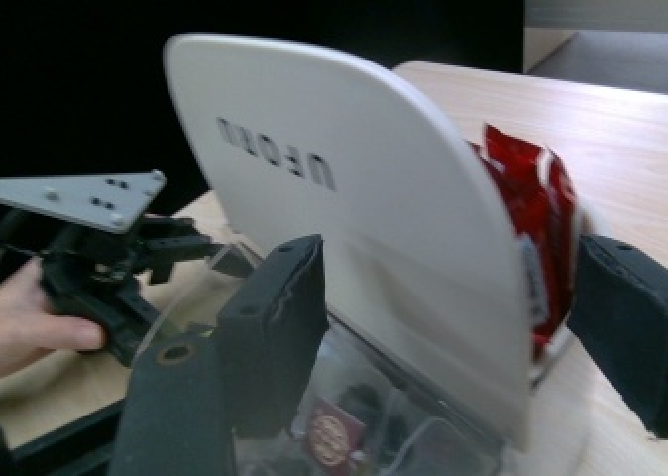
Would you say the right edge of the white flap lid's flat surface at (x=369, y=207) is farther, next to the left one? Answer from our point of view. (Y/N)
N
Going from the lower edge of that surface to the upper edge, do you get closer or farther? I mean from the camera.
Closer.
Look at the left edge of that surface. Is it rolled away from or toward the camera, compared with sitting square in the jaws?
Away from the camera.
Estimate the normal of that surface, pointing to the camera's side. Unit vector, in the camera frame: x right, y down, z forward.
(-0.77, 0.49, -0.41)
